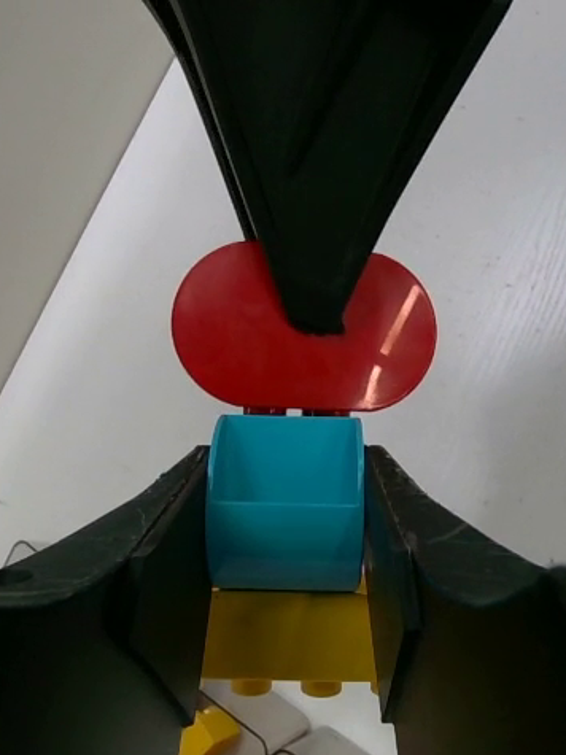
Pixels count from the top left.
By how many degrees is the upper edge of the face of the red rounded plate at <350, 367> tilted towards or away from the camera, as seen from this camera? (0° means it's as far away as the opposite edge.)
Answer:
1° away
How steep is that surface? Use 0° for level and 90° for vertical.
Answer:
27°
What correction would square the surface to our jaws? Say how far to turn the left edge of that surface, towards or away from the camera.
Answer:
turn it 2° towards the camera
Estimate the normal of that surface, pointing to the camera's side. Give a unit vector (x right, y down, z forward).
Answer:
x=-0.08, y=0.01, z=-1.00
